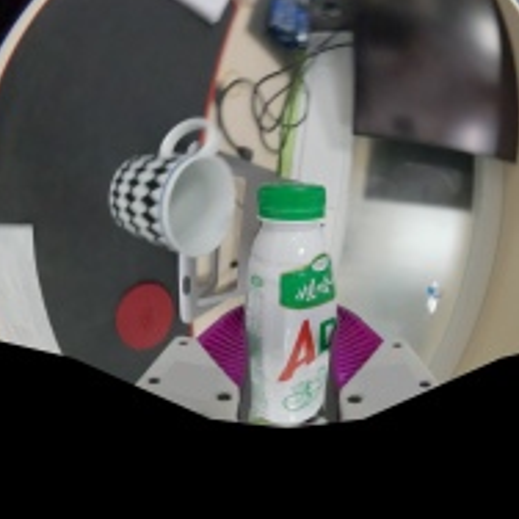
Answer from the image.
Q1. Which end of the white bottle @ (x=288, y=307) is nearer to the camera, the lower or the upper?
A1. upper

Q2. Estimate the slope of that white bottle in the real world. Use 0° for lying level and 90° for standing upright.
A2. 5 deg

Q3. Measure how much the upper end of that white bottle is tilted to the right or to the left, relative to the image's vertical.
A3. 2 deg right

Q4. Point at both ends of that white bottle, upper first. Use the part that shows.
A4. (x=293, y=185) and (x=283, y=424)

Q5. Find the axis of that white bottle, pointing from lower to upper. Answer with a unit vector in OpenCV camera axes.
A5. (0.02, -0.98, -0.22)

